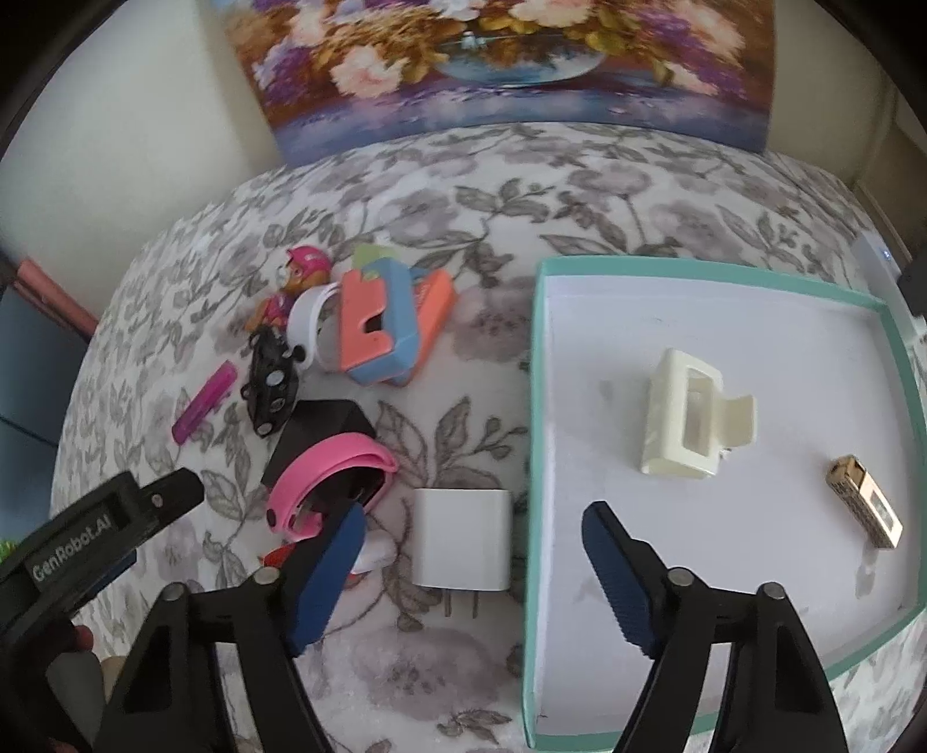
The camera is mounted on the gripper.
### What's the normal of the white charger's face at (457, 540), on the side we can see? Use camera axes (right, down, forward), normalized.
x=-0.17, y=-0.40, z=-0.90

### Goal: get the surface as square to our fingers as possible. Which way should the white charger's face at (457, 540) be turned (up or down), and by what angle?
turn it down by 34°

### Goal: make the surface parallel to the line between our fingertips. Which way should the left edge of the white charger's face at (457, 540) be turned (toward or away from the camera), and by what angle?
turn it toward the camera by 9°

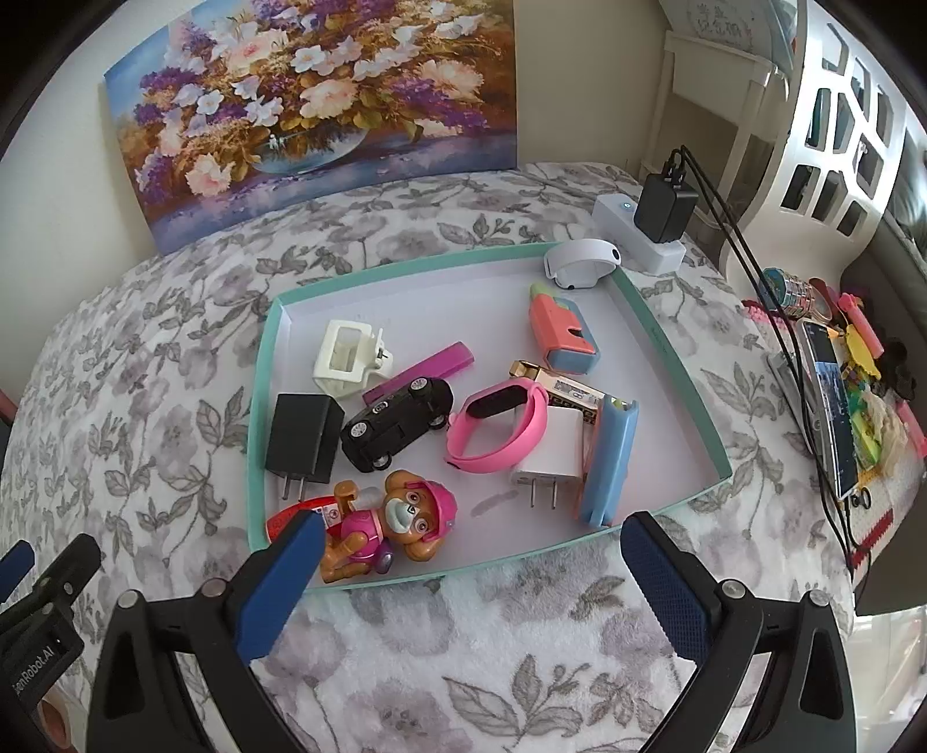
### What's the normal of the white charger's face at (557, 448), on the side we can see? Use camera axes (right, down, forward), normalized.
x=0.02, y=-0.52, z=-0.85

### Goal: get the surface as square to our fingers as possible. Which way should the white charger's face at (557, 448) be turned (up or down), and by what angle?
turn it down by 41°

